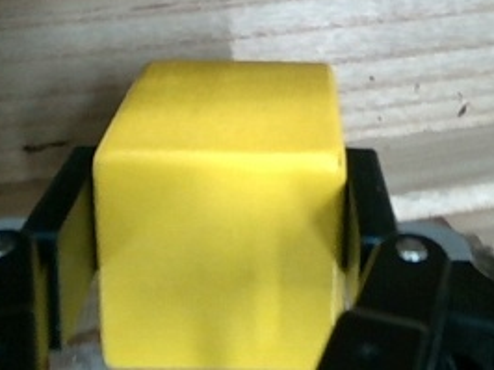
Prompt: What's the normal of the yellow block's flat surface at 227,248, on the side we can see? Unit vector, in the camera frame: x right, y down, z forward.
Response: [-0.05, 0.49, -0.87]

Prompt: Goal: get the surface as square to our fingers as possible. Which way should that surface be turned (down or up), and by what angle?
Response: turn it up by 3°

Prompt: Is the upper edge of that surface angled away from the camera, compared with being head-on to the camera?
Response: no

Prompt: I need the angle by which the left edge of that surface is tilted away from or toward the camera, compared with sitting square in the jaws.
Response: away by 1°

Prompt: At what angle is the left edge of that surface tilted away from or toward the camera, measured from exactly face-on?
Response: away by 5°

